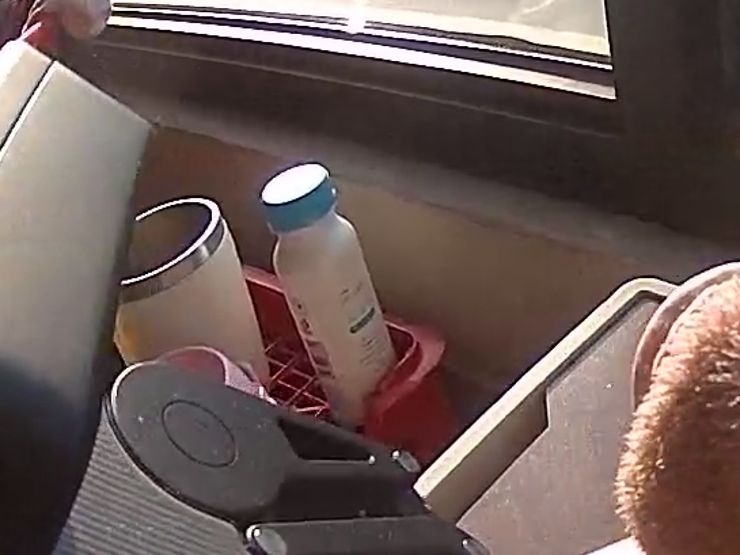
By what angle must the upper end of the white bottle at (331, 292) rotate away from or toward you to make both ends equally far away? turn it 22° away from me
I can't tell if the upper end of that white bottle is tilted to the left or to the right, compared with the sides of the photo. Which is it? left
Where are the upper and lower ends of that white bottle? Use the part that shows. (290, 166) and (379, 416)
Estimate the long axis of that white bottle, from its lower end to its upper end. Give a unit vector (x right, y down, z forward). [-0.33, -0.87, -0.37]
